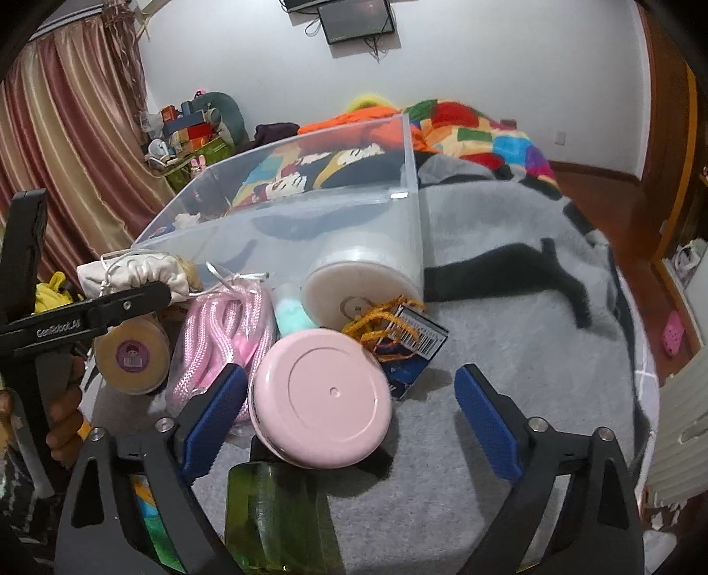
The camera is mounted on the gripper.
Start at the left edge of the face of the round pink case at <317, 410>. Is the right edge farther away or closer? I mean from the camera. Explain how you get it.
Normal (right, down, forward): x=0.42, y=-0.56, z=-0.71
Result: farther away
